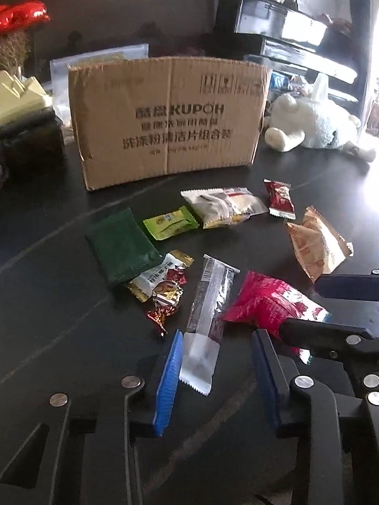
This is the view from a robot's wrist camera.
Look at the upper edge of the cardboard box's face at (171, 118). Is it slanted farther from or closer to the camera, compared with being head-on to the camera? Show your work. Normal (right, down, forward): x=0.36, y=0.72, z=-0.59
Result: closer
